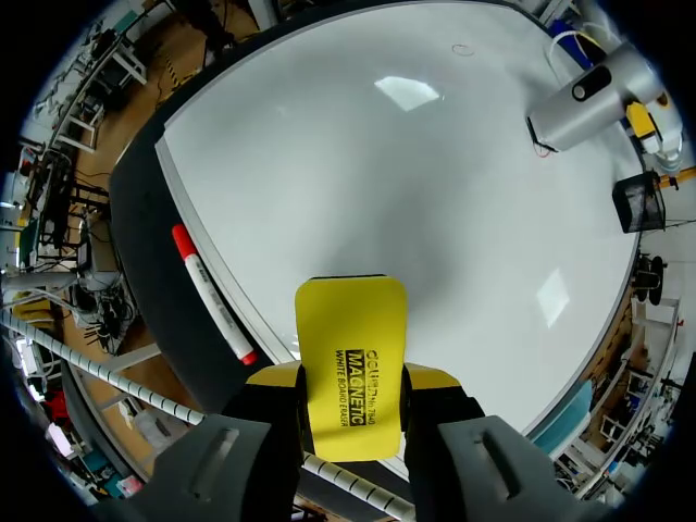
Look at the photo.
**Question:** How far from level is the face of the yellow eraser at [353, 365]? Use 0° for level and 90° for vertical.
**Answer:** 1°.

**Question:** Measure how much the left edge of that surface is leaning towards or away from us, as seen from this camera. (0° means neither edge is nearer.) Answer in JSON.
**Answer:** {"direction": "away", "degrees": 1}

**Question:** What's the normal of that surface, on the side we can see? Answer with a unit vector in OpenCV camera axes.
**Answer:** (-0.03, -0.04, -1.00)

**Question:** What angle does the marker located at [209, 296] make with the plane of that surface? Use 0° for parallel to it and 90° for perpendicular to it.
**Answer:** 1°.

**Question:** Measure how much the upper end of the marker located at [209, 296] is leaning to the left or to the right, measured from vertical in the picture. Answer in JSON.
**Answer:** {"direction": "left", "degrees": 28}

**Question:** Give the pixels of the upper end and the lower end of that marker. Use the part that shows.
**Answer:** [177, 224] and [252, 363]

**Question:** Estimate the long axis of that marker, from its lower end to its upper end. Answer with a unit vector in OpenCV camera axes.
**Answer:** (-0.58, -0.81, 0.07)

